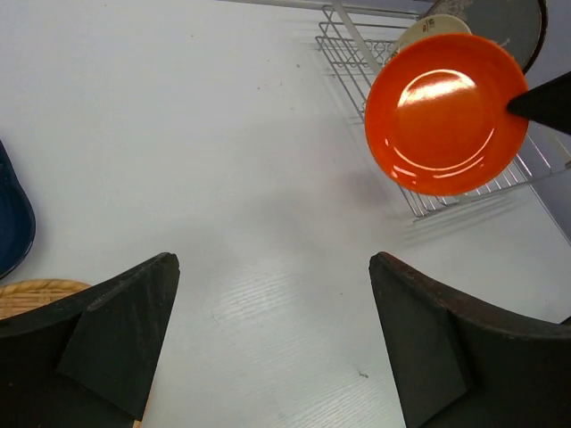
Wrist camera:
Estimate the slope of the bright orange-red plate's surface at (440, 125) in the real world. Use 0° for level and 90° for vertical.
42 degrees
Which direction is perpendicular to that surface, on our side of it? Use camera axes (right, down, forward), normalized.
(-0.09, 0.10, -0.99)
